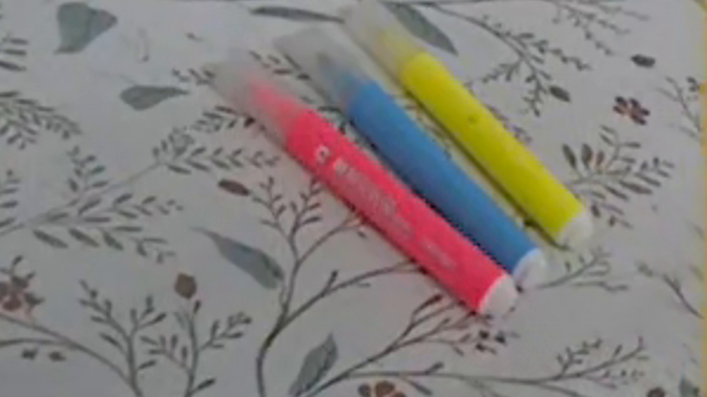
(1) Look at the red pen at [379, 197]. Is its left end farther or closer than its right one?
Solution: farther
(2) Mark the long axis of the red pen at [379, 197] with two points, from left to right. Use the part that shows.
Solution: [244, 81] and [507, 308]
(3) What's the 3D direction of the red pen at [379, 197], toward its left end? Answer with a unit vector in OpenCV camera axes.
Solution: x=-0.67, y=-0.58, z=0.46
